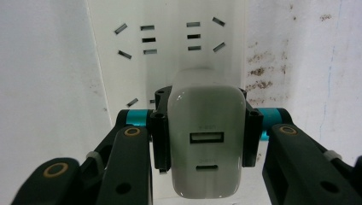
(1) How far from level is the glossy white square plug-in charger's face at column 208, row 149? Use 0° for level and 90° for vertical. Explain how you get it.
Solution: Normal (right, down, forward): (0.03, 0.28, -0.96)
Up: (0.08, 0.30, -0.95)
Result: 3°
